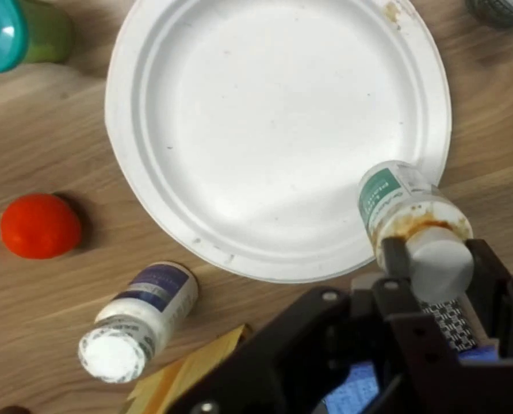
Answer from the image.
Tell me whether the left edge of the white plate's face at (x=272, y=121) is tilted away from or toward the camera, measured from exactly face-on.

Away.

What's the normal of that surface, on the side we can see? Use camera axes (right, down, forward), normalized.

[-0.22, 0.32, -0.92]

